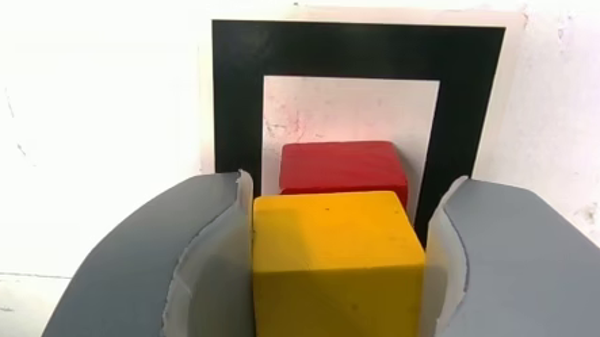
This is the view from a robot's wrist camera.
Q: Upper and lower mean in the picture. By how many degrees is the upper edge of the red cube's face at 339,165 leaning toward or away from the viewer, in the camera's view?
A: 66° away
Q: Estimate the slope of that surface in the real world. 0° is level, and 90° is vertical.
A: 88°
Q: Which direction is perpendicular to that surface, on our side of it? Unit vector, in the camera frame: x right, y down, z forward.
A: [-0.01, -0.91, -0.42]
